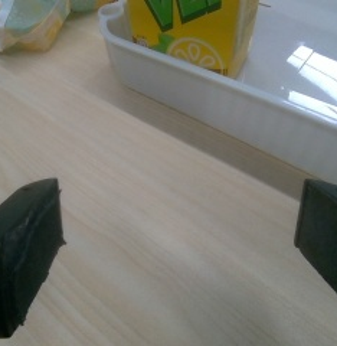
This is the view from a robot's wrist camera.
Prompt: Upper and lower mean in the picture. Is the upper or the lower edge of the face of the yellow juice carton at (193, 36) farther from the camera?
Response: The lower edge

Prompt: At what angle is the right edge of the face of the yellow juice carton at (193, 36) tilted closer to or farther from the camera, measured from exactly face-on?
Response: 24° closer to the camera

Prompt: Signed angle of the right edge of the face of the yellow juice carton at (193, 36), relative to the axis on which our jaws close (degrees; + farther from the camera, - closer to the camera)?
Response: -27

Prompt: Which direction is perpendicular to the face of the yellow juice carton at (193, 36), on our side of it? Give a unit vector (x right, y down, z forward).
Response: x=-0.42, y=0.75, z=-0.51

